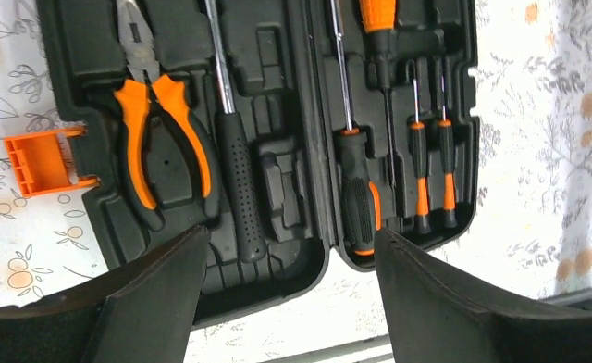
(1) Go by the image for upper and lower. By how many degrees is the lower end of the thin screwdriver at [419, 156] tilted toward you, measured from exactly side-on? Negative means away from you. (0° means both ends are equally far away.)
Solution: -13
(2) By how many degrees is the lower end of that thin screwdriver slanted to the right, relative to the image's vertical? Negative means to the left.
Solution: 4
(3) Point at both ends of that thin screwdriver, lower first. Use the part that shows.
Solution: [424, 233] and [414, 76]
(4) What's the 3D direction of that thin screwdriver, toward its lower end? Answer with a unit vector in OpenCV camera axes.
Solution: (0.15, 0.96, 0.24)
